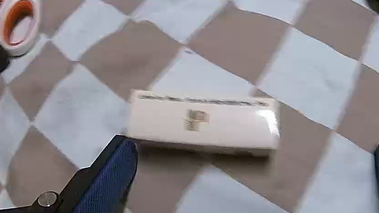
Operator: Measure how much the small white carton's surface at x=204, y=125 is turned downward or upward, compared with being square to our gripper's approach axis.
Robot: Up by 44°
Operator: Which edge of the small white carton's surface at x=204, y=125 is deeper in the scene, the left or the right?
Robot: Left
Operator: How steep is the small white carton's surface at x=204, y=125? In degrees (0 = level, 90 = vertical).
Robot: 3°
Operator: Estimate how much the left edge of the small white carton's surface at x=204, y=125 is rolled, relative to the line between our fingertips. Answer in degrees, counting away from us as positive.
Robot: -2
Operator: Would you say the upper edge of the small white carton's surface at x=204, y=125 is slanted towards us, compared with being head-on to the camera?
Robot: Nope
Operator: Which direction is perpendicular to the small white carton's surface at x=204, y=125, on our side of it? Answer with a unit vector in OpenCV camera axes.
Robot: (-0.18, -0.34, -0.92)
